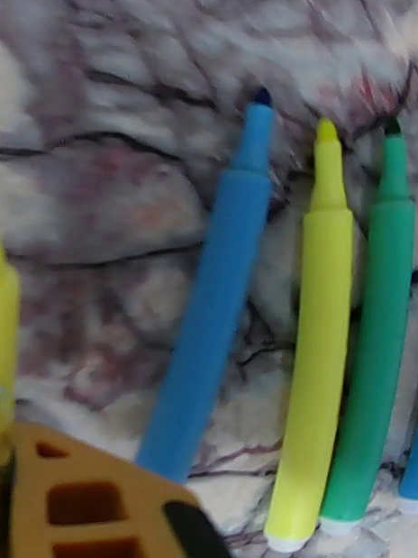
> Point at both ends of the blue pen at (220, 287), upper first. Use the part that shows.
(264, 89) and (154, 475)
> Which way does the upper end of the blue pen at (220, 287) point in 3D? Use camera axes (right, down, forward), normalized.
[0.25, -0.97, 0.07]
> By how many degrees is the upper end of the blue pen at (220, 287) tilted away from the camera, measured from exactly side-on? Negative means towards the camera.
4
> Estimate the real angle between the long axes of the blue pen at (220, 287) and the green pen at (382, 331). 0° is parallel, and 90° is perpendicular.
8 degrees.
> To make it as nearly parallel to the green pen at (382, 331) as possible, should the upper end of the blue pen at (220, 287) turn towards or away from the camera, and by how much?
0 degrees.
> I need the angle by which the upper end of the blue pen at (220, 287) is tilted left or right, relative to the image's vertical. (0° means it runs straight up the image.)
Right by 16 degrees.
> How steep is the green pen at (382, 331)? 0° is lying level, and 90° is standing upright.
2 degrees.
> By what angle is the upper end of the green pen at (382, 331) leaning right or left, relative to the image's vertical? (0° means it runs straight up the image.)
Right by 8 degrees.
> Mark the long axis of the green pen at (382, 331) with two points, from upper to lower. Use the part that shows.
(393, 119) and (332, 534)
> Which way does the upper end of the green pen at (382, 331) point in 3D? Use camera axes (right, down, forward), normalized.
[0.11, -0.99, 0.07]
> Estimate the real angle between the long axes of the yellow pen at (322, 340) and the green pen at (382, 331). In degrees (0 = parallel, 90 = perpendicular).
5 degrees.
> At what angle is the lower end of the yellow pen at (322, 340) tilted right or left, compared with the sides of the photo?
Left by 5 degrees.
